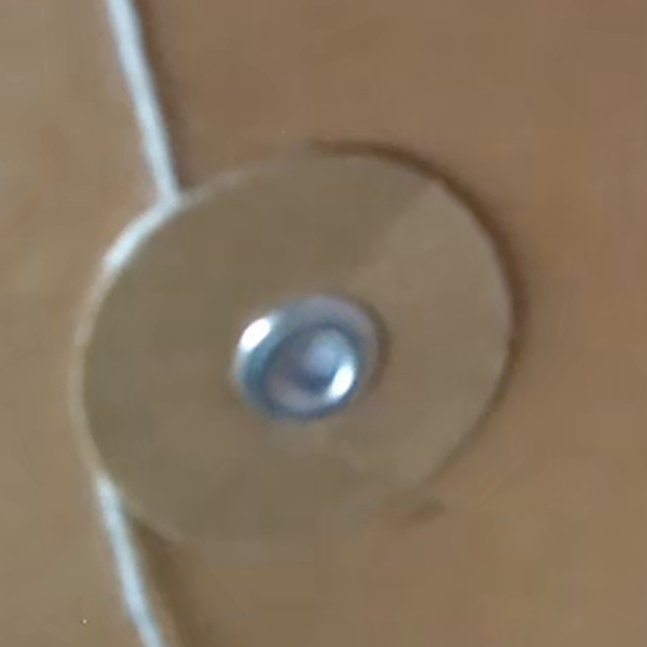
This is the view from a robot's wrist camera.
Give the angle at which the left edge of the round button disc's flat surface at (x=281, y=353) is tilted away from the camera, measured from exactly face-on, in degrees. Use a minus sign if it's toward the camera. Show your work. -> Normal (right, down, forward): [-0.01, 0.40, -0.91]
Result: 3
